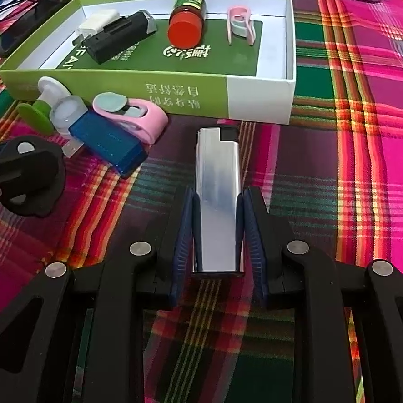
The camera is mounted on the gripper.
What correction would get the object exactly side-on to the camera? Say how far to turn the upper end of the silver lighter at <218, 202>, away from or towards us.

Turn it towards us by 21°.

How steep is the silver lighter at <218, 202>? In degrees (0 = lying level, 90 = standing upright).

6°.

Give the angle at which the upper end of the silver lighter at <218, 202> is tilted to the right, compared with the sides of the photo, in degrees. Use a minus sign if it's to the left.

0

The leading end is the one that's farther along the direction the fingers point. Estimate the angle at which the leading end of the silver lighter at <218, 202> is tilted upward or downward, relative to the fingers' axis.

Up by 40°.

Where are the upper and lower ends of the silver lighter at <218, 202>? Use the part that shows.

<218, 125> and <218, 277>

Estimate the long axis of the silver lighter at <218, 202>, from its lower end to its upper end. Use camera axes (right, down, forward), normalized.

(0.03, -0.94, 0.33)

